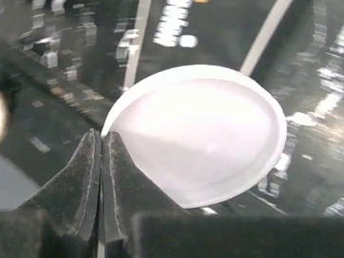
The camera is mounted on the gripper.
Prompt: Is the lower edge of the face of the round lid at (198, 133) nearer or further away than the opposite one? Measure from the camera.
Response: further away

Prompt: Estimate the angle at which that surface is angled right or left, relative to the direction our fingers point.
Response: left by 4°

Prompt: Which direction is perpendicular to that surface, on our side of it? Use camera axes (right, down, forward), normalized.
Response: [0.06, 0.55, -0.83]

